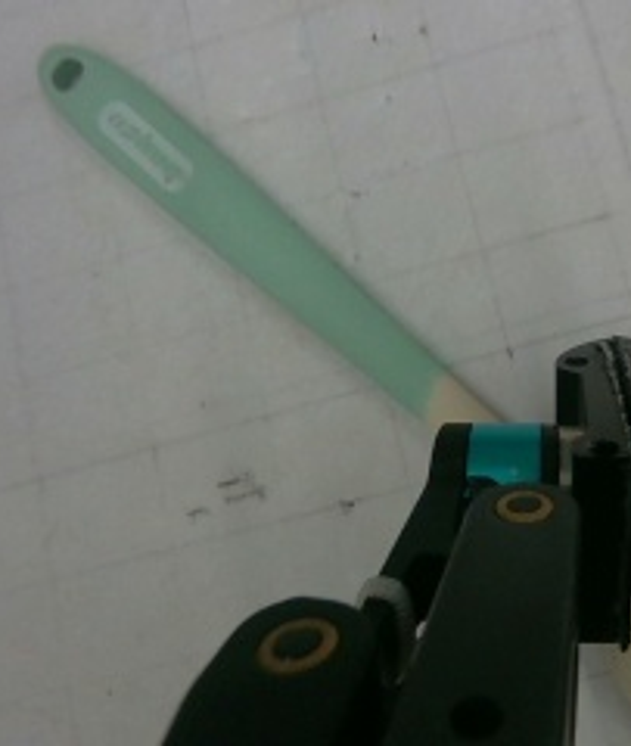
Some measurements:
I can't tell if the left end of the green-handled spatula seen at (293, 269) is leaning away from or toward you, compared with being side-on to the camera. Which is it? away from me
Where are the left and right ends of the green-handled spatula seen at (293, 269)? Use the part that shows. (49, 50) and (481, 437)
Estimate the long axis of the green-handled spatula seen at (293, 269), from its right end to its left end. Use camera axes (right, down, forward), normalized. (-0.67, -0.65, 0.36)
